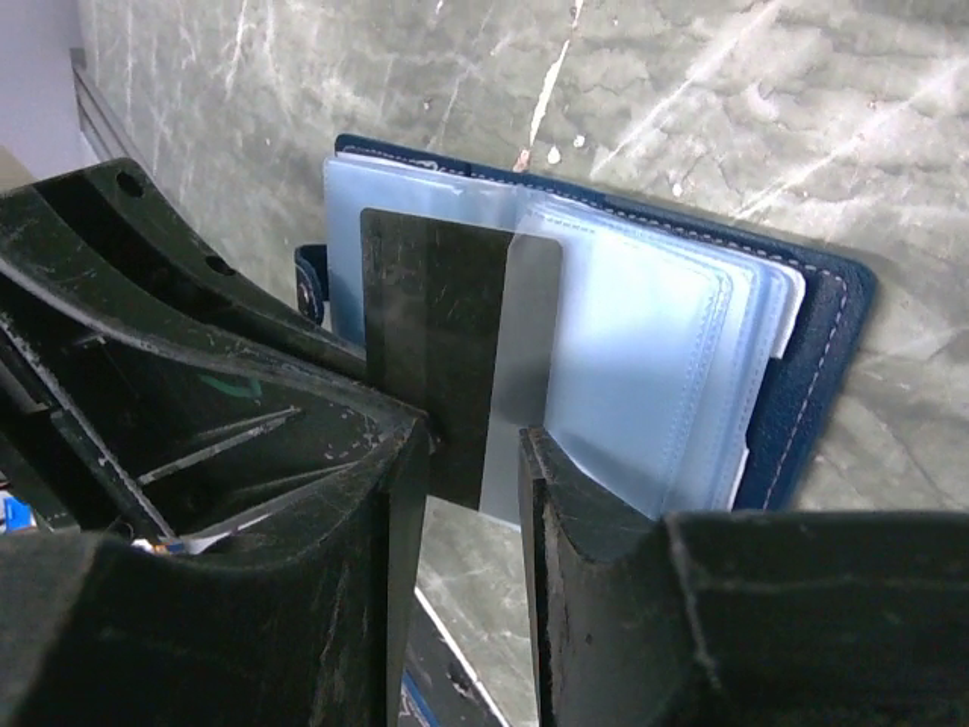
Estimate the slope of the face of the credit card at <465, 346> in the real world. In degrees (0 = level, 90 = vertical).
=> 23°
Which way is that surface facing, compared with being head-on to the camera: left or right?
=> Left
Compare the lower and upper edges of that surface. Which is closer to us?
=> The upper edge
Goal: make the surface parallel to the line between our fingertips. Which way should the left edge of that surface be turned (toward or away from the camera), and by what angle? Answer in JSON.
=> {"turn": "toward", "degrees": 25}
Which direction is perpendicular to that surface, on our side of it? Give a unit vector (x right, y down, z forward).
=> [-0.44, 0.37, -0.82]
